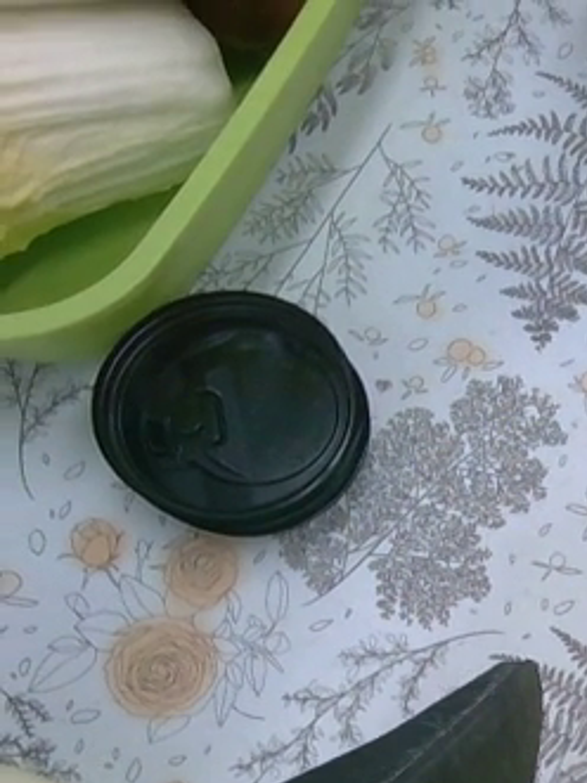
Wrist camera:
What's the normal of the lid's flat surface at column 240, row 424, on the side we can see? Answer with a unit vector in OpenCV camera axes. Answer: x=-0.22, y=-0.38, z=-0.90
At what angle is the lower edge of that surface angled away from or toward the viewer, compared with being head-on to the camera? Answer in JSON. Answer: {"direction": "toward", "degrees": 21}
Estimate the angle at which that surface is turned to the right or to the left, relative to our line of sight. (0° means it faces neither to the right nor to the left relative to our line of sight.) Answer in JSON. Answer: {"direction": "left", "degrees": 16}
